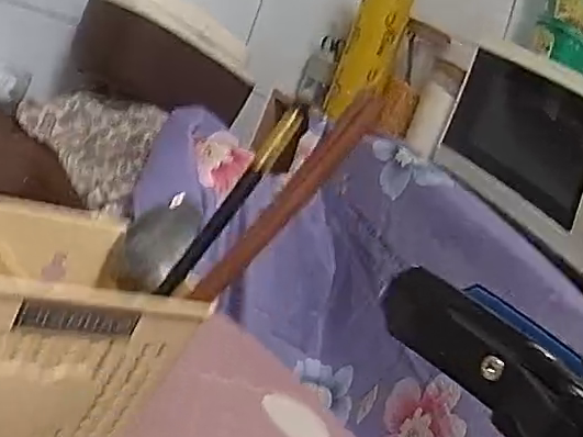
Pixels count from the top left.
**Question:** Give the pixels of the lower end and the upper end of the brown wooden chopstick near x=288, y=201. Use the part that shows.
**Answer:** x=193, y=304 and x=377, y=95

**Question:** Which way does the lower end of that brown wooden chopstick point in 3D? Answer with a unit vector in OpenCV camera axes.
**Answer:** x=-0.69, y=0.71, z=-0.11

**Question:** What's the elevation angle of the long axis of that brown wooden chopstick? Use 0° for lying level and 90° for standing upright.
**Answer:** 66 degrees

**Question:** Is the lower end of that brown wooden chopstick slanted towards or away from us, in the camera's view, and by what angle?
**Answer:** 7 degrees towards

